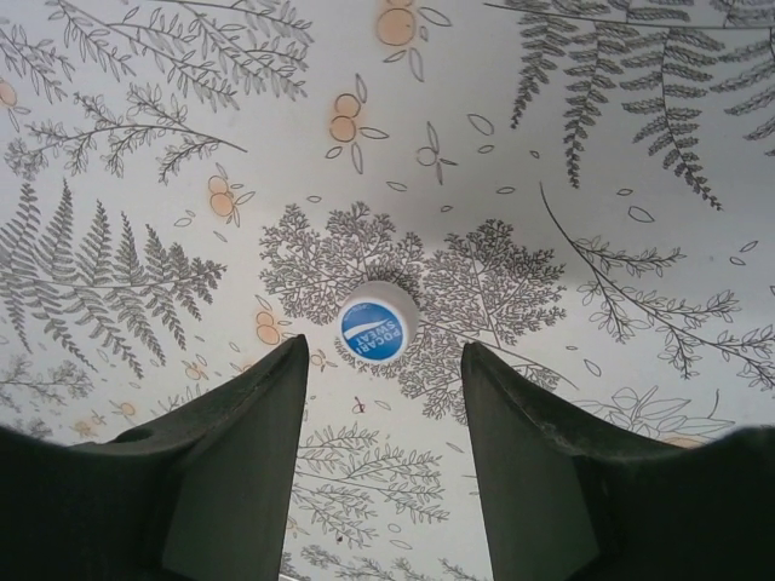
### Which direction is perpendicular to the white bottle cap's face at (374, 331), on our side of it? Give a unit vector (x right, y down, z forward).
[-0.25, 0.37, -0.89]

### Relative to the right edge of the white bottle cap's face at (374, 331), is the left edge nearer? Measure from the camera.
No

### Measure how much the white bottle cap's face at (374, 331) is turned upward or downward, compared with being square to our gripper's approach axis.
Upward by 27°

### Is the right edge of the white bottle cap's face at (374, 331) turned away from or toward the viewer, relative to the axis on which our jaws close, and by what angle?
Toward the viewer by 14°

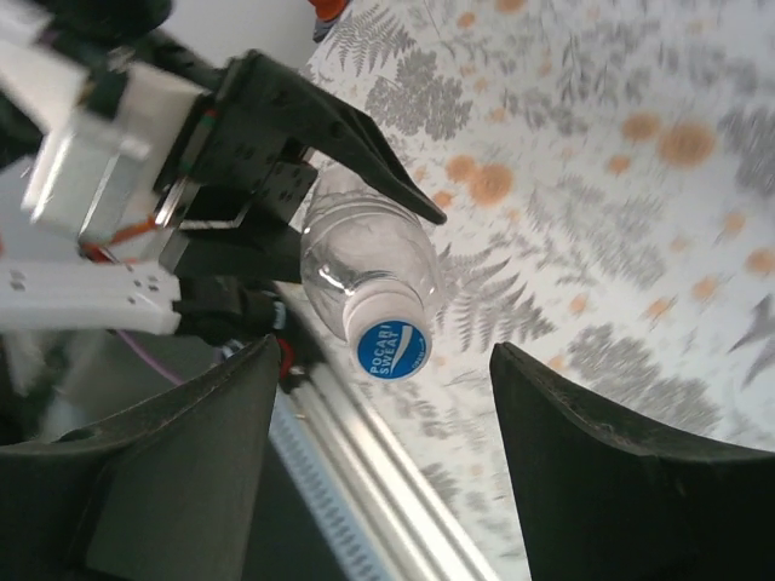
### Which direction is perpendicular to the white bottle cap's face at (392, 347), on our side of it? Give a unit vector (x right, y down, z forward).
[0.12, 0.40, -0.91]

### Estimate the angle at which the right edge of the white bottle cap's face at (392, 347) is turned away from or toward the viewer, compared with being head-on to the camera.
Away from the viewer by 9°

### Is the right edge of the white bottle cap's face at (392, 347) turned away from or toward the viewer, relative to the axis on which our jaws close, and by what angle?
Away from the viewer by 7°

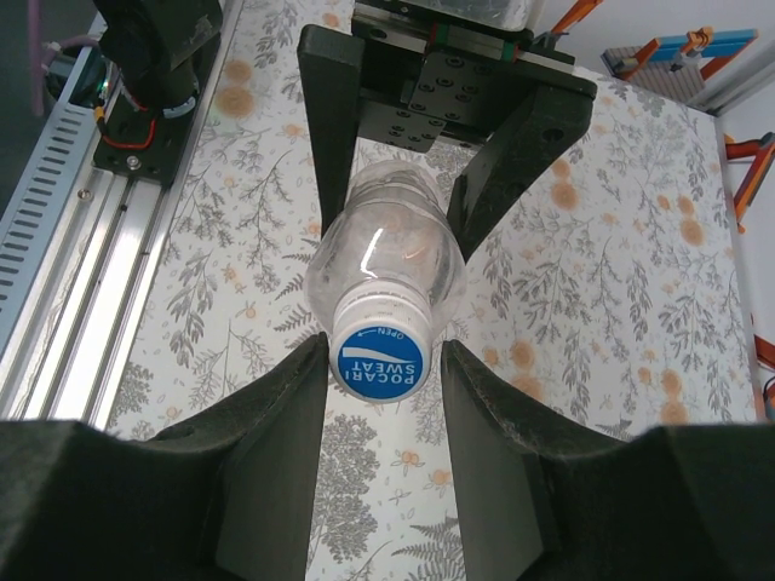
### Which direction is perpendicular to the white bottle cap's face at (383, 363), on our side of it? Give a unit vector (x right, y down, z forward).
[0.04, 0.33, -0.94]

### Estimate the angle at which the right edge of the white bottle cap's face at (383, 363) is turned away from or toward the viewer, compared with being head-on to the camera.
Away from the viewer by 2°

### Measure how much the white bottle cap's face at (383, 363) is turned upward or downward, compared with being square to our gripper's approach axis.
Upward by 31°

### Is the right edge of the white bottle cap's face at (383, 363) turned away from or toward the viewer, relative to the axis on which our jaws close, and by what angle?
Away from the viewer by 3°

